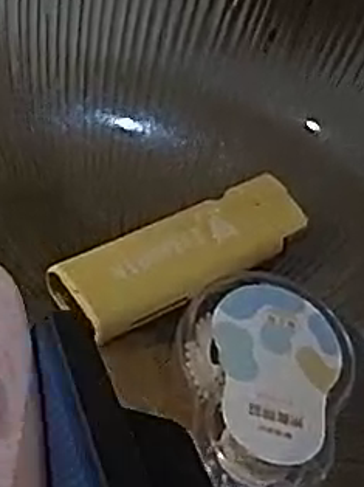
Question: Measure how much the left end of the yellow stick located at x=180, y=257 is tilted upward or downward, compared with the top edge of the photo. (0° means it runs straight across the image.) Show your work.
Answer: Ends: left x=60, y=313; right x=298, y=198
Result: down by 26 degrees

